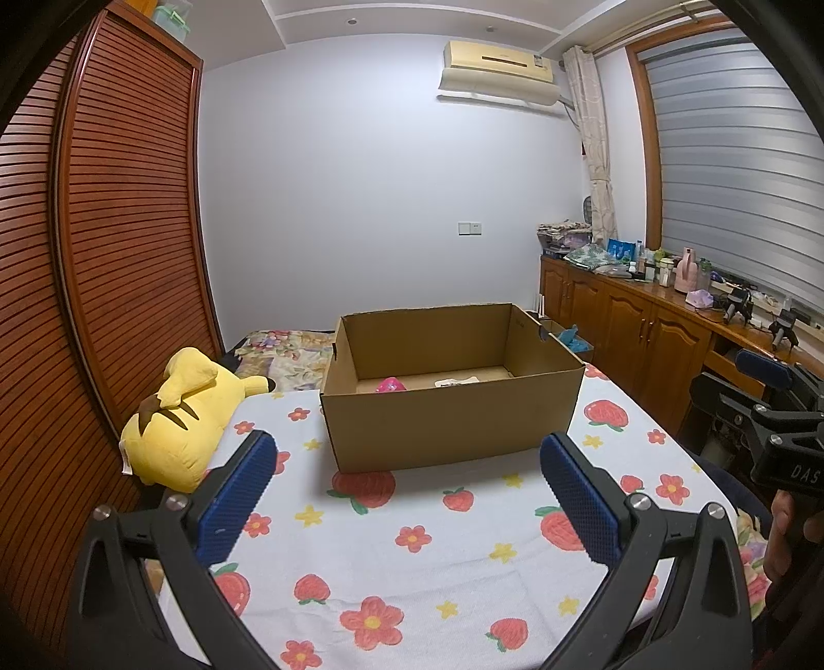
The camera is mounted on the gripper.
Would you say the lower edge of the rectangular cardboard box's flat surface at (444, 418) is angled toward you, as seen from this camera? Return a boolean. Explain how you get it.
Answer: Normal (right, down, forward): [0.12, 0.44, -0.89]
Result: false
